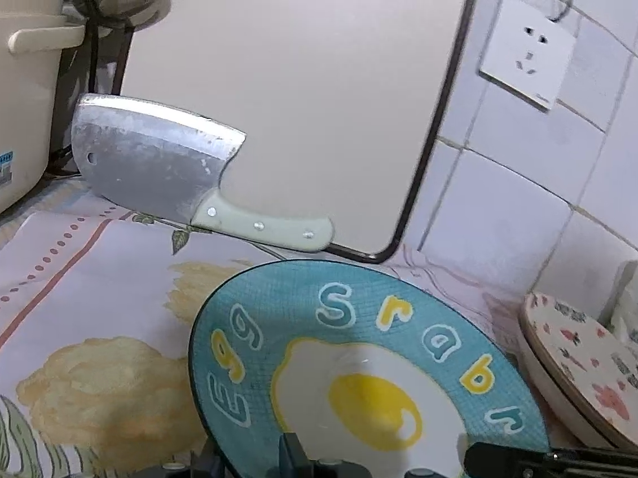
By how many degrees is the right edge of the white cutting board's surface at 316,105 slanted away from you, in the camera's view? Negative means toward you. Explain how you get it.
Normal (right, down, forward): [0.01, 0.26, -0.97]
Result: 1

